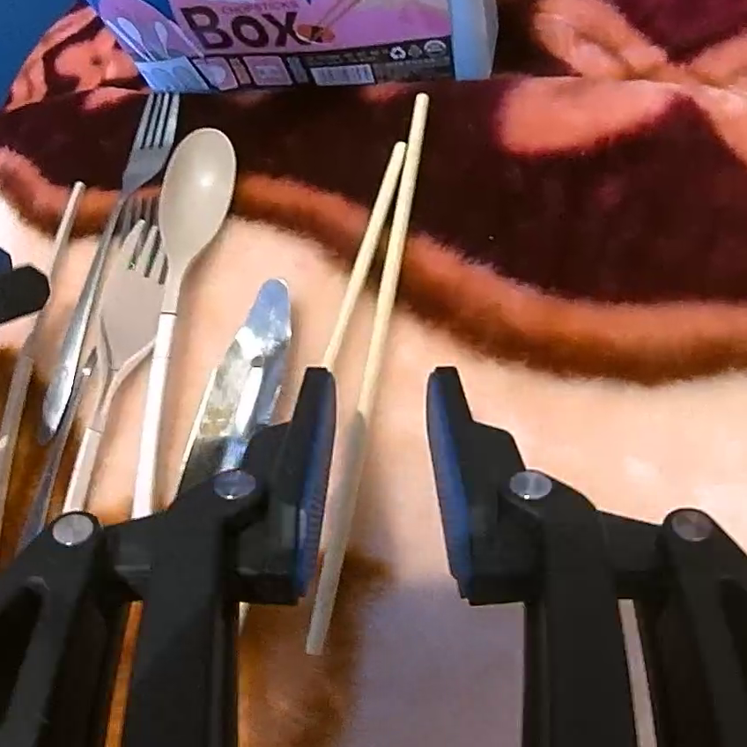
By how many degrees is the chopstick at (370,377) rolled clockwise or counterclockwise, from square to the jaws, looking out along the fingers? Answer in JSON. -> {"direction": "CW", "degrees": 14}
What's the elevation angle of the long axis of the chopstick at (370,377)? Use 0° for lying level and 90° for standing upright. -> 1 degree
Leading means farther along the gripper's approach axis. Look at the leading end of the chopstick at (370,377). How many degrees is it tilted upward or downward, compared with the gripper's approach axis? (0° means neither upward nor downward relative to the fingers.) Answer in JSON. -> {"direction": "up", "degrees": 46}
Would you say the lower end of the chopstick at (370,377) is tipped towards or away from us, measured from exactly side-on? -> towards
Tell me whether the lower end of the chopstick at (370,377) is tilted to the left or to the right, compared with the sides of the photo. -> left
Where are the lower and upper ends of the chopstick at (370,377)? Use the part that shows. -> (314,655) and (424,94)
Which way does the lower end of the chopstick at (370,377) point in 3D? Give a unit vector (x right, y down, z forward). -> (-0.18, 0.94, -0.27)
